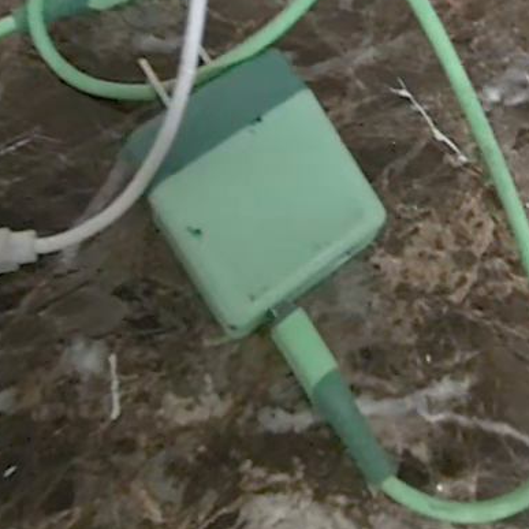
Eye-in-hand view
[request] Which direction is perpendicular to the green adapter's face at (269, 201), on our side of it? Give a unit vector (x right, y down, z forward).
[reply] x=0.07, y=-0.17, z=-0.98
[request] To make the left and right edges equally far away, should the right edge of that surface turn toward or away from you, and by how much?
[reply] turn it toward me by 4 degrees
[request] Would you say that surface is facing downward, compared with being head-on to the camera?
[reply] no
